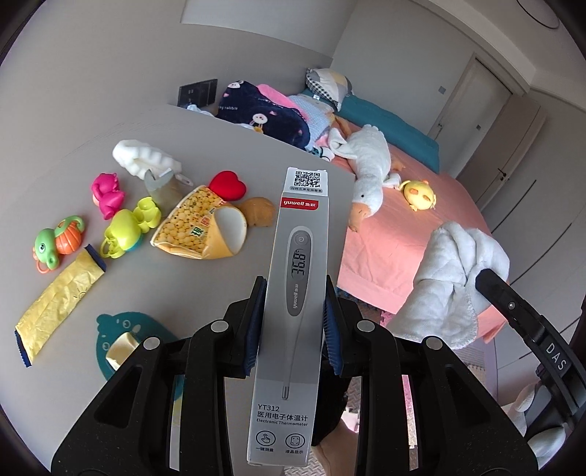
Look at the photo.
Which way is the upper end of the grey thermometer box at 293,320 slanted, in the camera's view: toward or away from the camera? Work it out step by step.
Ends: upper 309,169; lower 274,467
Axis, lower to upper (right, down, forward): (0.11, -0.87, 0.48)
Result: away
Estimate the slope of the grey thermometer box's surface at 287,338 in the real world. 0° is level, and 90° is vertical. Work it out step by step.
Normal (right, down, forward): (-0.02, -0.48, -0.88)
Up: (0.32, -0.62, -0.72)
Result: 23 deg
